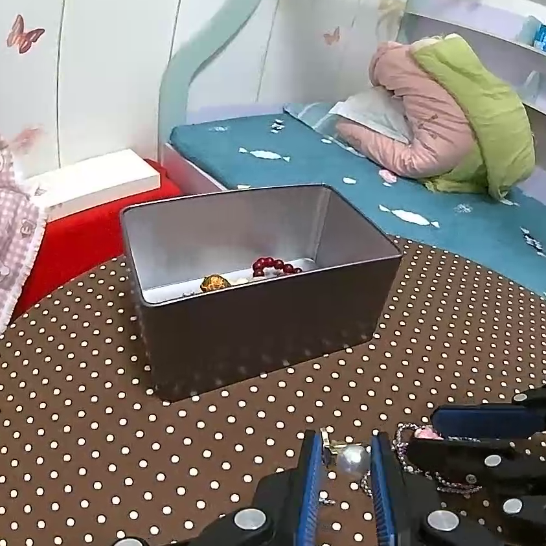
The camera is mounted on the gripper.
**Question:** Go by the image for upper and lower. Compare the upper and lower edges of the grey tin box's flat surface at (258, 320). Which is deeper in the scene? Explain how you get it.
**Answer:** Normal (right, down, forward): x=0.41, y=0.58, z=-0.70
Result: lower

